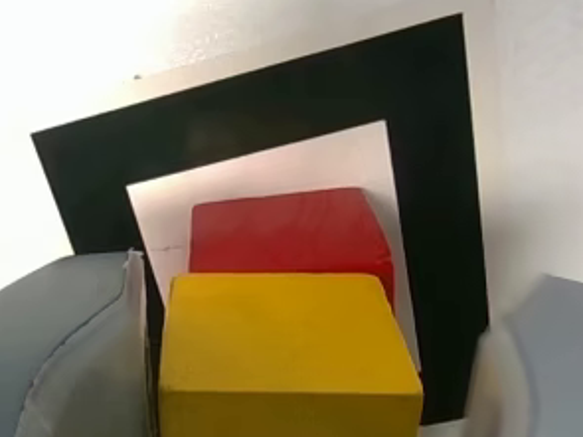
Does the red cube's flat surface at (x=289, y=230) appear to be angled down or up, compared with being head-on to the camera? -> up
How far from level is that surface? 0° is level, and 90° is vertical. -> 90 degrees
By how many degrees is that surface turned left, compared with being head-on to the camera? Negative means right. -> 5
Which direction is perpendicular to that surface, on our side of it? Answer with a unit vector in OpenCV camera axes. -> x=-0.04, y=-0.92, z=-0.40
